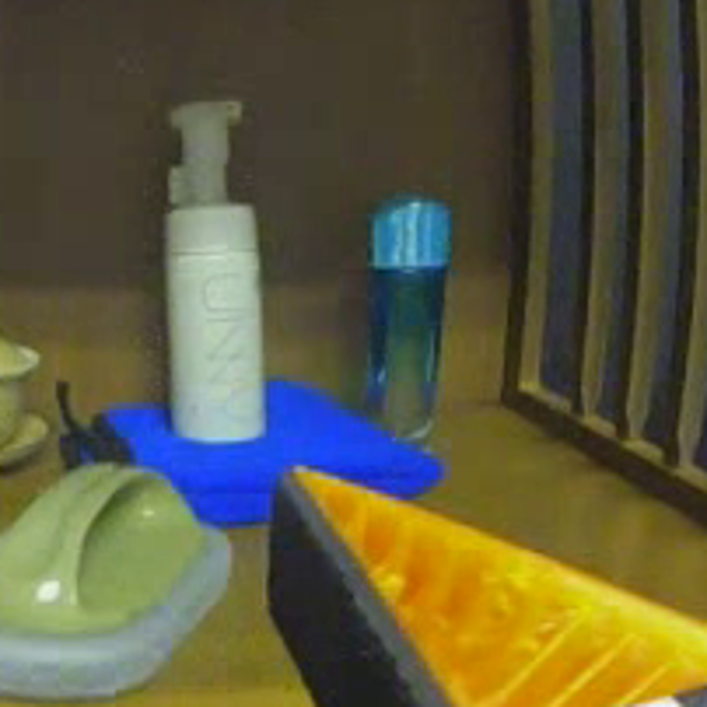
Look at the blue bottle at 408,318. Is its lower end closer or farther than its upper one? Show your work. Ends: lower 398,438; upper 412,197
Axis, upper to lower (right, down, forward): x=-0.03, y=0.94, z=0.35
Result: Farther
